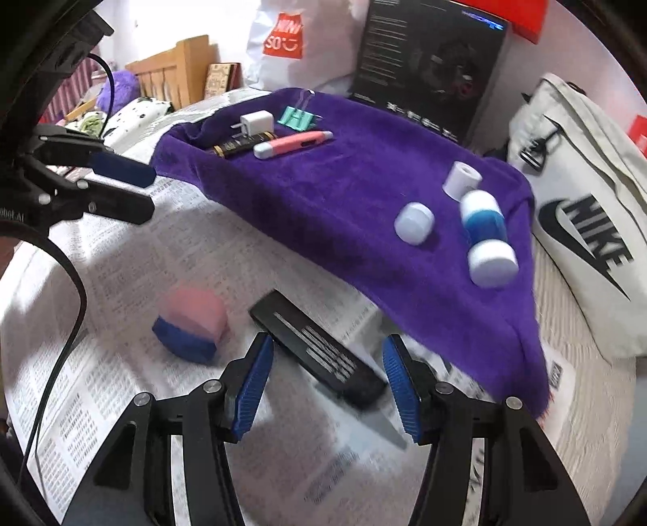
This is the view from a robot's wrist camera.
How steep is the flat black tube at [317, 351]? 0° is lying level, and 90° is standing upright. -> 1°.
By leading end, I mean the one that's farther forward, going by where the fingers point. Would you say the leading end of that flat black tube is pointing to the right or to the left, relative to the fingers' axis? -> Left.
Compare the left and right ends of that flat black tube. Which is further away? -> Left.
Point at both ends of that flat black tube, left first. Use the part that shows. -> [260, 297] and [376, 401]
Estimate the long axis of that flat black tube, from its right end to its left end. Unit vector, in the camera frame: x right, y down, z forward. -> (-0.73, -0.58, 0.37)
